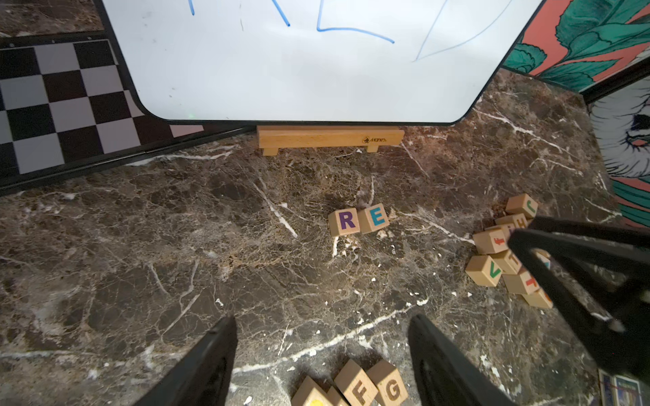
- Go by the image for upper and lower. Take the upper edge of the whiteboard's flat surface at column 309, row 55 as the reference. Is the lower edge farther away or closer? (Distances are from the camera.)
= farther away
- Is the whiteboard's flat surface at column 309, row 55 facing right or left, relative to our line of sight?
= right
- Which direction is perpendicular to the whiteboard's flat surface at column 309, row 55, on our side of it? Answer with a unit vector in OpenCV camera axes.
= (0.29, 0.77, -0.58)
